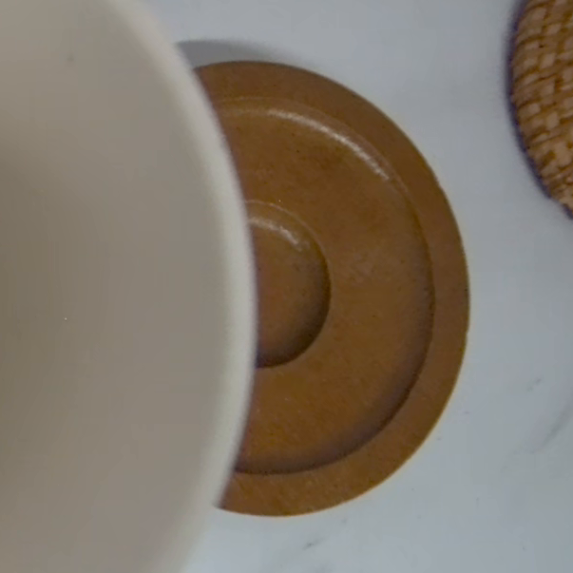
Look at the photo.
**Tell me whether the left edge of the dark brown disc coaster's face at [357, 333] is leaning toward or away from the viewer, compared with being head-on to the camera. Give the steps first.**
Normal (right, down, forward): [0.59, -0.08, -0.80]
Result: toward

